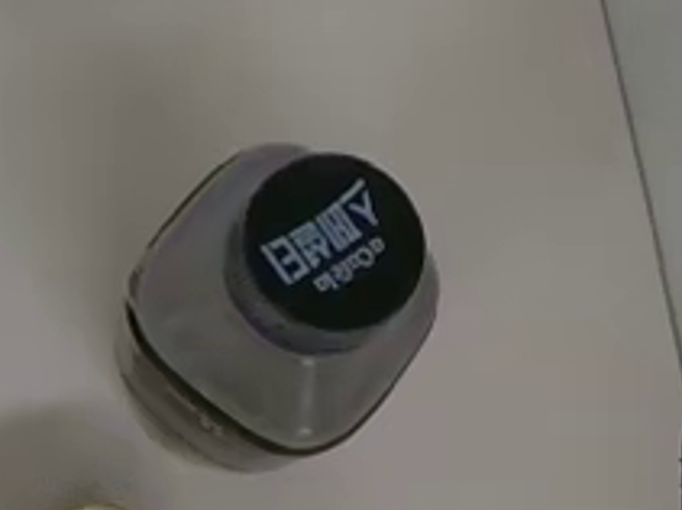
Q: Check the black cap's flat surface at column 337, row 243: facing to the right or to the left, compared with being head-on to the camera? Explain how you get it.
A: Normal (right, down, forward): (0.22, -0.23, -0.95)
Result: right
